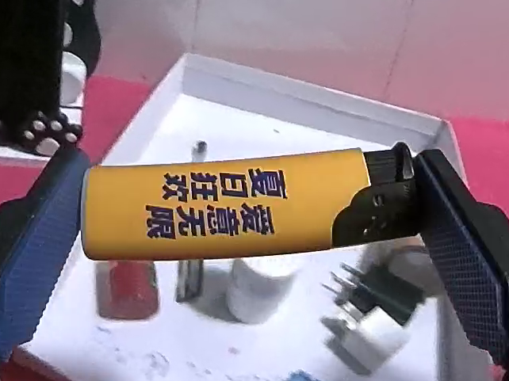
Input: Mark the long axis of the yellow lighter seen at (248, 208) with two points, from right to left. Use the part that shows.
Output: (415, 186) and (81, 217)
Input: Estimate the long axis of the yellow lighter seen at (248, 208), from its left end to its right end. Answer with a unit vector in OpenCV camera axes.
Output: (0.99, -0.10, 0.05)
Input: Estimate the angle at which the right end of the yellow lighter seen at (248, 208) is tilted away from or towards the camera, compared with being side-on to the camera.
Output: 2 degrees away.
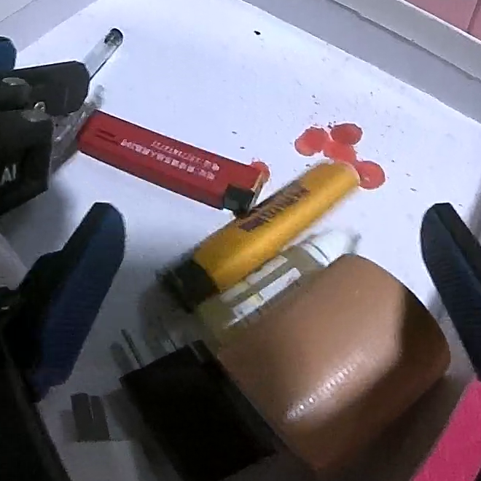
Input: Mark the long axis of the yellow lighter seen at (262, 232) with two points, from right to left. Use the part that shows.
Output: (349, 163) and (172, 296)
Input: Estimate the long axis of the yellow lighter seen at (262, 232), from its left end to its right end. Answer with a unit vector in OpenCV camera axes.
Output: (0.76, -0.57, 0.31)
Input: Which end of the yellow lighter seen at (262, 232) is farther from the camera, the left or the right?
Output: Right.
